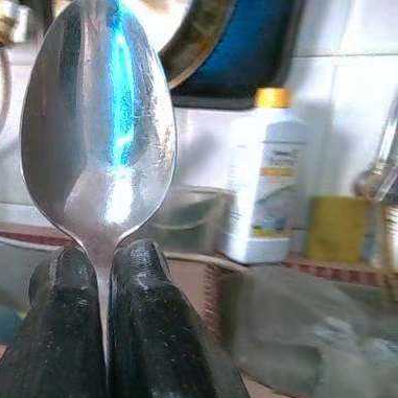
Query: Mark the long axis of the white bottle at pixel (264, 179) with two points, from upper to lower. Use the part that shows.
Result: (276, 88) and (253, 264)
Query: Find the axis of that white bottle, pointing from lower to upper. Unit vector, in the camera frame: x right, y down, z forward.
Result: x=0.07, y=-0.99, z=-0.13
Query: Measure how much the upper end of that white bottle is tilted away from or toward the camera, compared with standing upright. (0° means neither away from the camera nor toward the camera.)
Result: away by 1 degree
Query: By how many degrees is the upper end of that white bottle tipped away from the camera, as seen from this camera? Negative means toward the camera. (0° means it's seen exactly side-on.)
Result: -5
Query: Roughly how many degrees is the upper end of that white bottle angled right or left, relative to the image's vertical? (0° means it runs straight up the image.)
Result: right by 7 degrees
